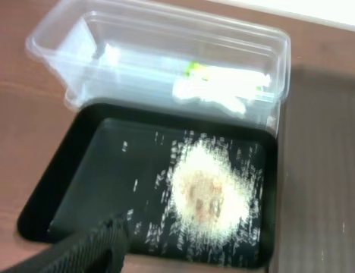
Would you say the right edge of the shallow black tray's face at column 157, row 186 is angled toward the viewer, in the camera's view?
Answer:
yes
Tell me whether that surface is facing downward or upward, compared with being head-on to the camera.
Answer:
upward
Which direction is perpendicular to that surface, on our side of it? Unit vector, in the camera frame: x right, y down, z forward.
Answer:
(-0.09, -0.49, -0.86)
